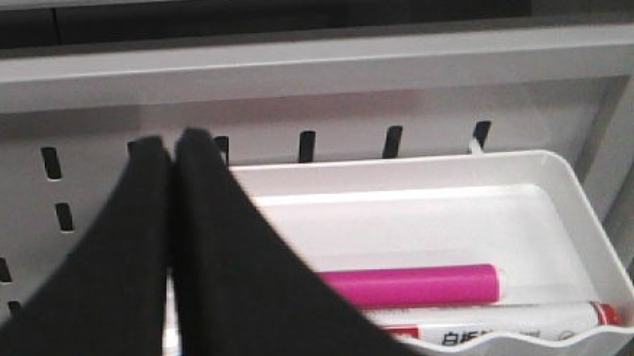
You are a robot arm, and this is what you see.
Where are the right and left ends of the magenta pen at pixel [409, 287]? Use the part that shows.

[503, 285] and [320, 288]

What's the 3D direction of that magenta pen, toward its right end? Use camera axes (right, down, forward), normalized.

[0.99, -0.05, 0.16]

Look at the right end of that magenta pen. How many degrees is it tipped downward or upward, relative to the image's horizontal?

1° up

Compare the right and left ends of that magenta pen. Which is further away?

right

